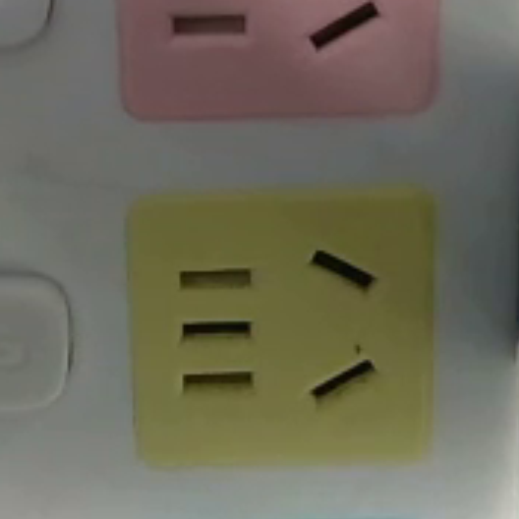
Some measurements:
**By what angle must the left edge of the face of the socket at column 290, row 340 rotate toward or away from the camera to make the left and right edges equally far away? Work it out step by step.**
Normal (right, down, forward): (0.06, 0.44, -0.90)
Result: Turn it 5° away from the camera

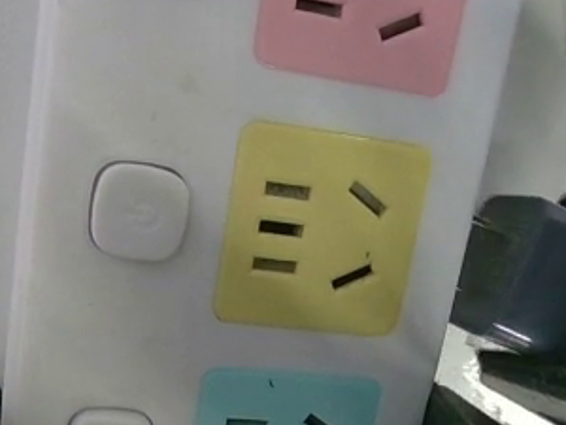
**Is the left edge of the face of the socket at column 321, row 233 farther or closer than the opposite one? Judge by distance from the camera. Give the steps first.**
Normal (right, down, forward): (0.26, 0.11, -0.96)
Result: Closer

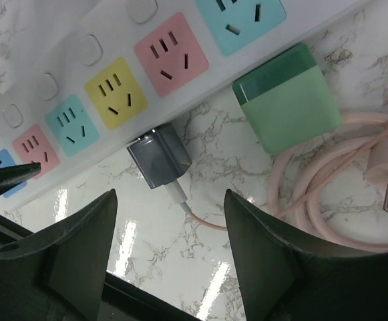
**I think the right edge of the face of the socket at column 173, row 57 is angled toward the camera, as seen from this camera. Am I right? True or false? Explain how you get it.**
Normal (right, down, forward): (-0.25, 0.28, -0.93)
Result: True

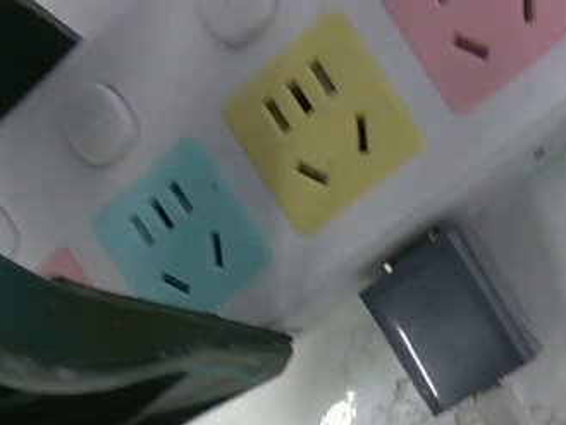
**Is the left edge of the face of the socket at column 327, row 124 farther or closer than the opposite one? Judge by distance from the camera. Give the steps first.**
Normal (right, down, forward): (-0.41, -0.10, -0.91)
Result: Farther

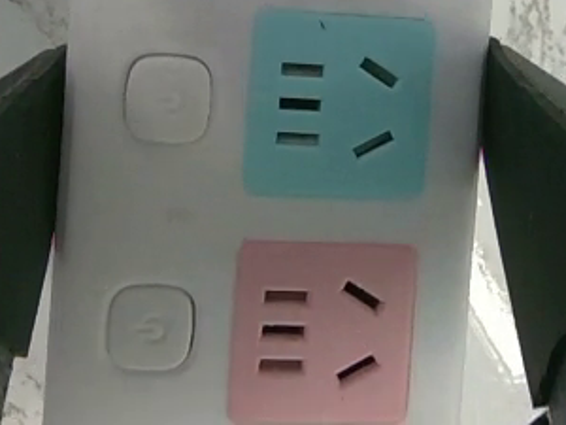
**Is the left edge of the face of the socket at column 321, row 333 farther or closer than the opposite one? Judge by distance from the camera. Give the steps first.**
Normal (right, down, forward): (0.12, 0.31, -0.94)
Result: Closer

